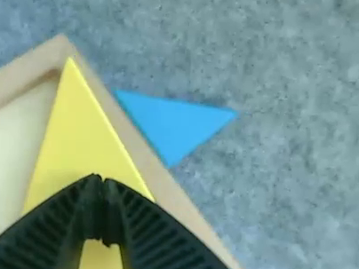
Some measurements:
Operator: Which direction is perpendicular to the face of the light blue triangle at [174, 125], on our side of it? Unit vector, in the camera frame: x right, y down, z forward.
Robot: (0.27, -0.19, -0.94)
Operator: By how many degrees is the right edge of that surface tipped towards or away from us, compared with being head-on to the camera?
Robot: 15 degrees away from us.
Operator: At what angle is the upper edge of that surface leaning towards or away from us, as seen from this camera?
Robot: 13 degrees away from us.
